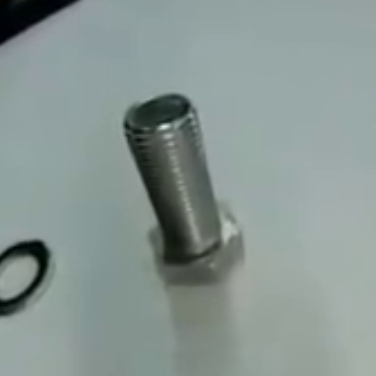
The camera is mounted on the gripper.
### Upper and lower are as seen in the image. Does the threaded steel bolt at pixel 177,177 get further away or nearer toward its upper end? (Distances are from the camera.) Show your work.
Ends: upper 154,97; lower 201,258
Axis, lower to upper (right, down, forward): (-0.21, -0.73, -0.65)
Result: nearer

